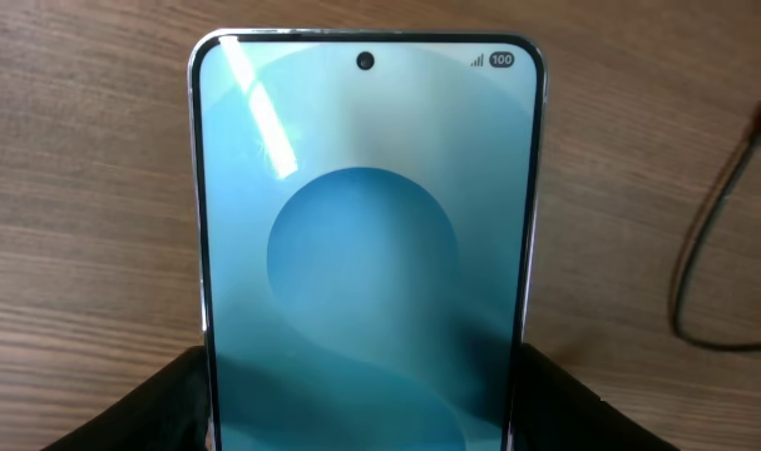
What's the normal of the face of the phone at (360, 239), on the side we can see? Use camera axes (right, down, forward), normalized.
(0.03, 0.21, -0.98)
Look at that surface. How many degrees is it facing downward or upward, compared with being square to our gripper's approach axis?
Up by 14 degrees
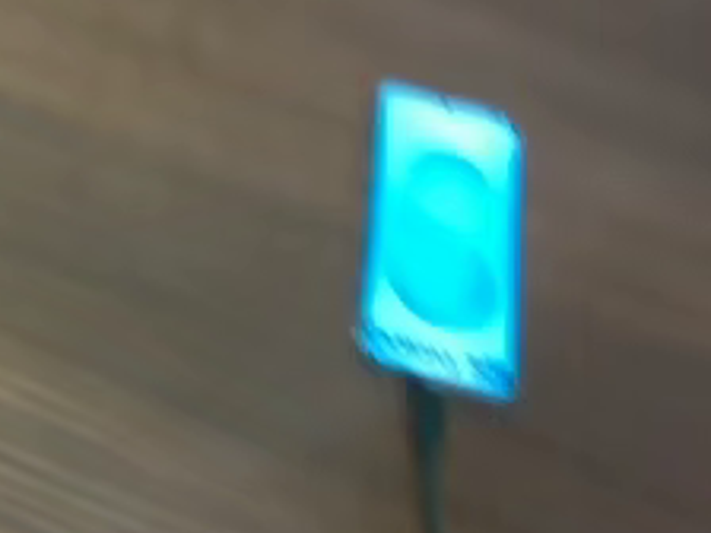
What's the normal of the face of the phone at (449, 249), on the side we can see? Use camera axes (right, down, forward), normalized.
(0.55, -0.31, -0.78)
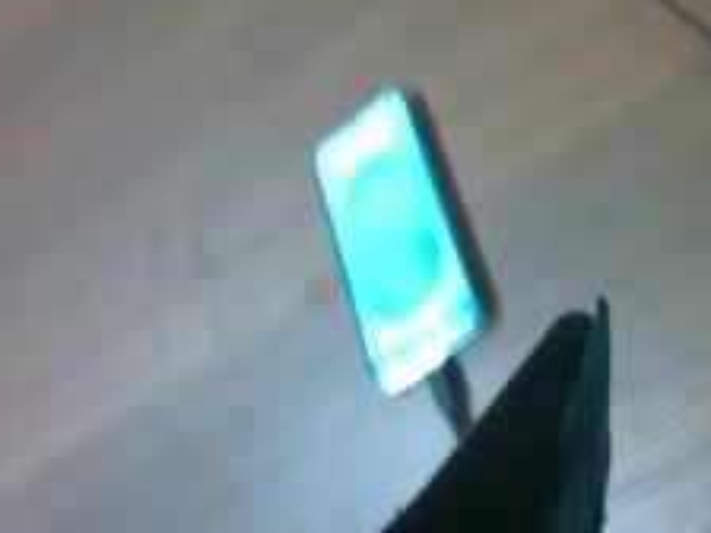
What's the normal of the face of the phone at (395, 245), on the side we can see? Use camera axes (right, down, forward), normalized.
(-0.68, -0.18, -0.71)
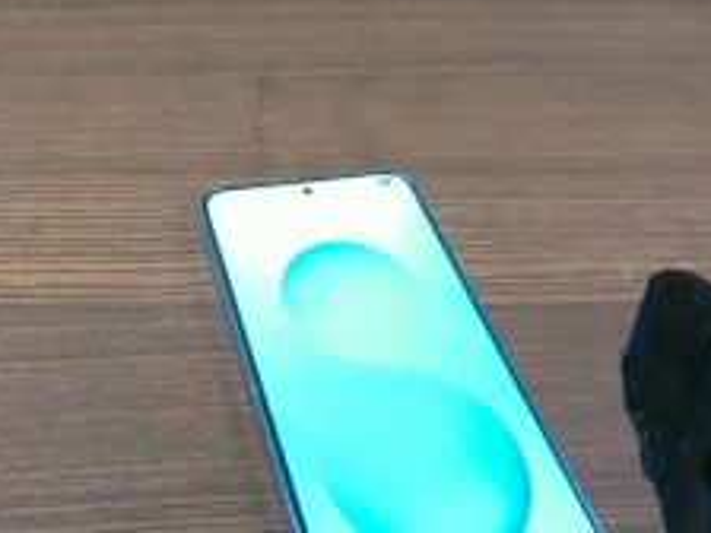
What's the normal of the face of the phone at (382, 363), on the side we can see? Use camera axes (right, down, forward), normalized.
(0.17, -0.65, -0.74)
